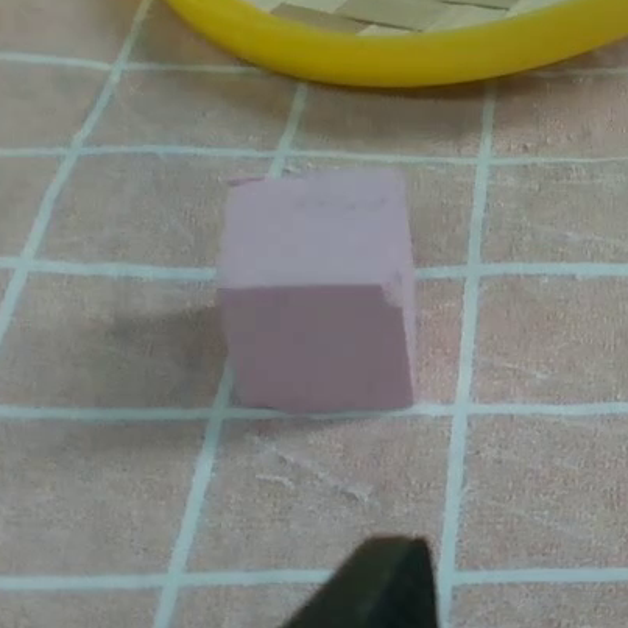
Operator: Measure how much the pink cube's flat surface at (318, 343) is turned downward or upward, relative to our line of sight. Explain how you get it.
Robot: Normal (right, down, forward): (-0.12, 0.70, -0.71)
Result: Down by 46 degrees.
